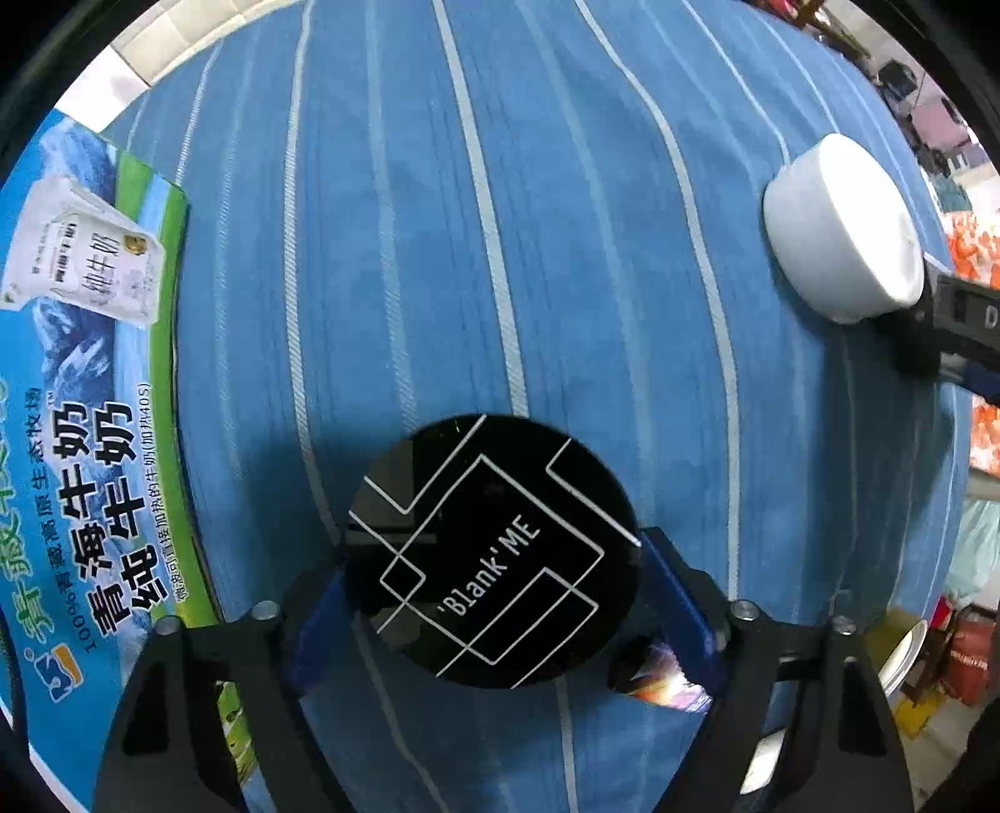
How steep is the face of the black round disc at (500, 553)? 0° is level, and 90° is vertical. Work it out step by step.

Normal (right, down, forward): x=-0.03, y=-0.02, z=-1.00
Up: x=-0.01, y=0.03, z=-1.00
Result: 3 degrees

